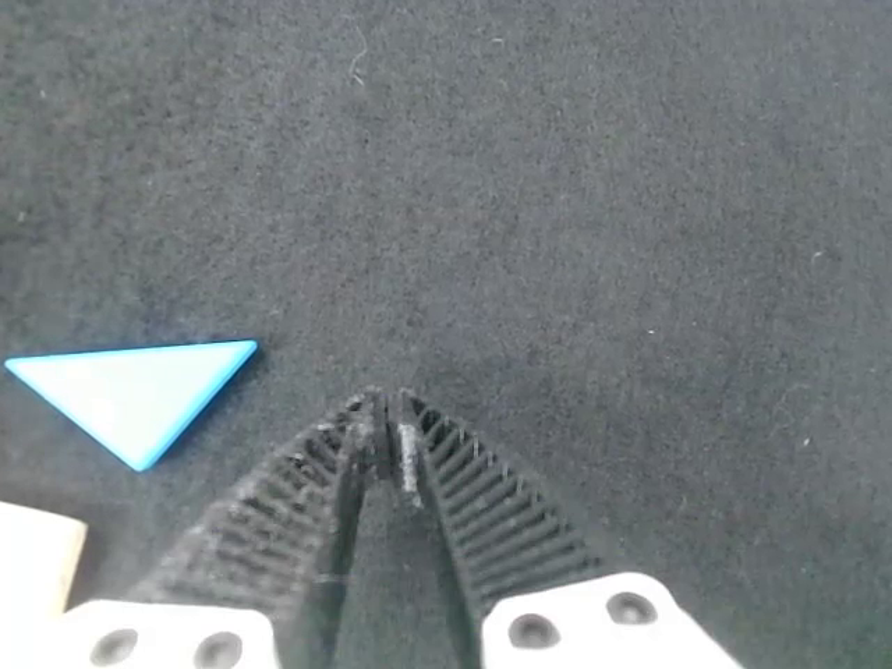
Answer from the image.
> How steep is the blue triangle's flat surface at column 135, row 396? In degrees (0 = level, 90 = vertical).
1°.
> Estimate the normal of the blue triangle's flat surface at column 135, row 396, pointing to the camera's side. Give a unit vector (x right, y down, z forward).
(0.17, -0.09, -0.98)
